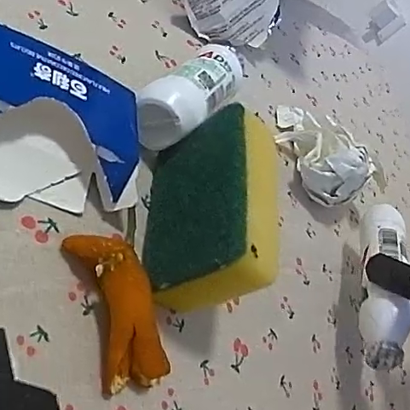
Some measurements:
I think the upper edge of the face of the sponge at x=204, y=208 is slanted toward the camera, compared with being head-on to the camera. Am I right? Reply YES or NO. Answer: NO
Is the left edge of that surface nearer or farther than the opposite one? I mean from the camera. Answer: farther
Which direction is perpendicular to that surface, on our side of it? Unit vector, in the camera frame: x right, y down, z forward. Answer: (-0.63, -0.46, -0.62)
